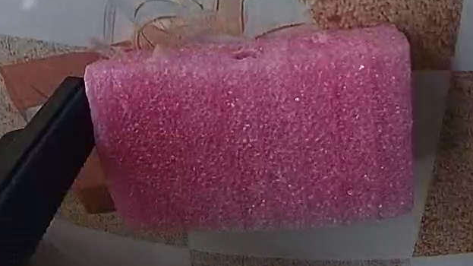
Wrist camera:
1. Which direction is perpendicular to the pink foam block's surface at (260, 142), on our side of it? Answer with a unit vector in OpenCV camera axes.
[-0.15, 0.41, -0.90]
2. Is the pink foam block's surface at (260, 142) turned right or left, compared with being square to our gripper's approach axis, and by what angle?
left by 2°
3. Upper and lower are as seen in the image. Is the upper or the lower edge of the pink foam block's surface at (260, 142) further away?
the lower edge
